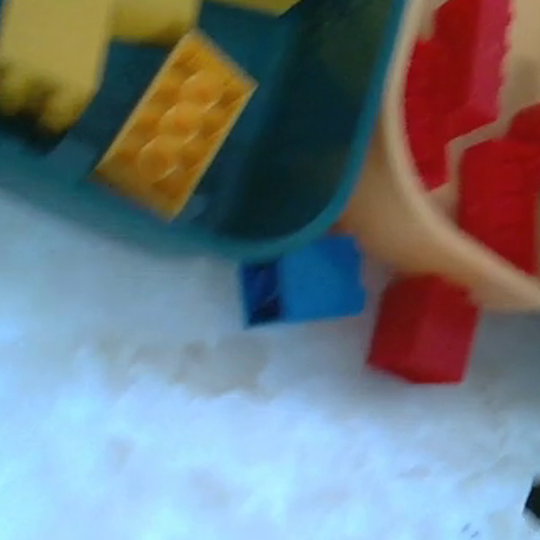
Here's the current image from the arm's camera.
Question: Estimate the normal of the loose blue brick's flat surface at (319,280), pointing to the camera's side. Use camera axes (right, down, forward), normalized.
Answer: (0.52, -0.18, -0.84)

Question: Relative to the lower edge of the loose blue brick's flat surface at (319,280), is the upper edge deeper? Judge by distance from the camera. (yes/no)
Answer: Yes.

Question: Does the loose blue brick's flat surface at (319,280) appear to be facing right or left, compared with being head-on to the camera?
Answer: Right.

